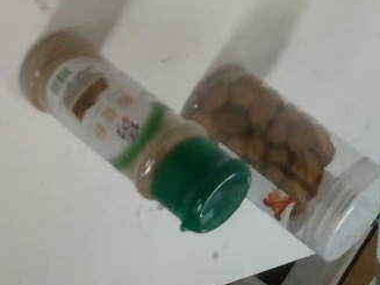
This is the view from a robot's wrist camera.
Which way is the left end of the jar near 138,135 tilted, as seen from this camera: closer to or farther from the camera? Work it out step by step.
Ends: left 30,49; right 234,211
Axis, right to left (right, down, forward): x=-0.70, y=-0.55, z=0.46
Result: farther from the camera
